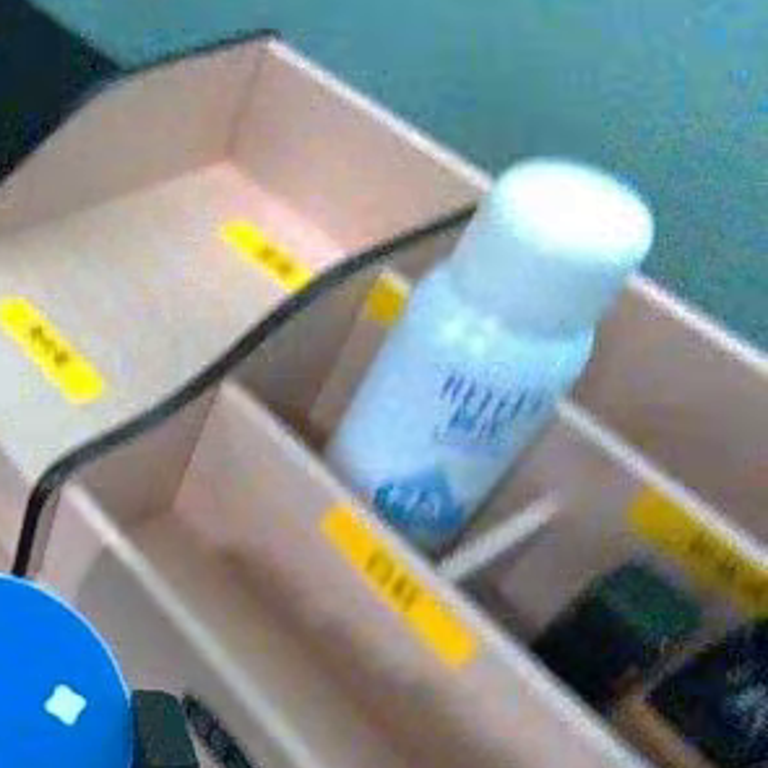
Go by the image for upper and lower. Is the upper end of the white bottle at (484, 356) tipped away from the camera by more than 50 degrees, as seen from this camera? no
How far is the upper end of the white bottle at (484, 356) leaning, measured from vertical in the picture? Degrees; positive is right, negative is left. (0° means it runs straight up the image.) 32
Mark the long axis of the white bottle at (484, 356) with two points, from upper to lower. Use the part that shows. (600, 171) and (378, 523)
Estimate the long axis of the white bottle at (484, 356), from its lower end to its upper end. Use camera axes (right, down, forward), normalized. x=0.38, y=-0.74, z=-0.55
